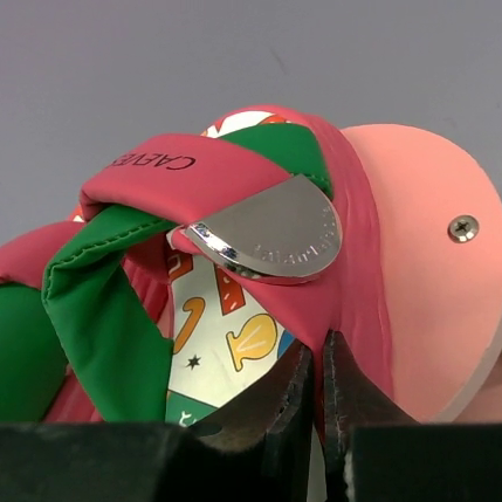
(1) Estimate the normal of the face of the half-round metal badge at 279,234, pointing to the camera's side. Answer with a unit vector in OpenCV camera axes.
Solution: x=0.27, y=-0.62, z=-0.74
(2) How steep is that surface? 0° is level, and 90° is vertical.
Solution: 53°
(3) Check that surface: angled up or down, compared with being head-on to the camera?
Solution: up
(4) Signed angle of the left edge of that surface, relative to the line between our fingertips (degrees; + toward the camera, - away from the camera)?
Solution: 25
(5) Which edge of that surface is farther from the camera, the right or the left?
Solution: the right edge
